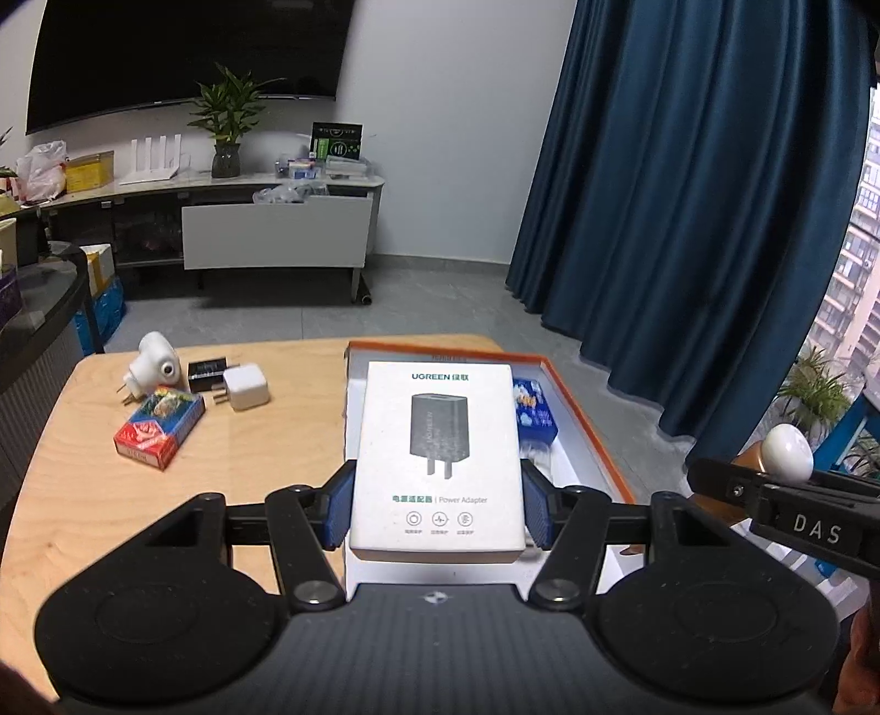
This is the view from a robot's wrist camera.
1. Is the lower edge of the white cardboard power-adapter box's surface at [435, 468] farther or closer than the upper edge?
Closer
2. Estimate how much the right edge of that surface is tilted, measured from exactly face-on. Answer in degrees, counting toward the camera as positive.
0
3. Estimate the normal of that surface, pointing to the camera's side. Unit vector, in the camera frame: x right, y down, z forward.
x=0.01, y=-0.64, z=-0.77
